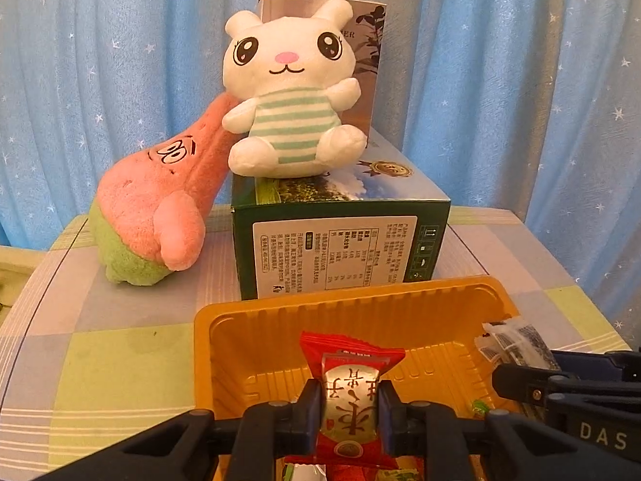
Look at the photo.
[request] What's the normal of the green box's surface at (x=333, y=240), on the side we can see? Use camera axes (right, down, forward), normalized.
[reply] [0.19, 0.51, -0.84]
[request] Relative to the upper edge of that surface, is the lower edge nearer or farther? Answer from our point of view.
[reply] farther
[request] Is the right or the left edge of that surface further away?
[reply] the right edge
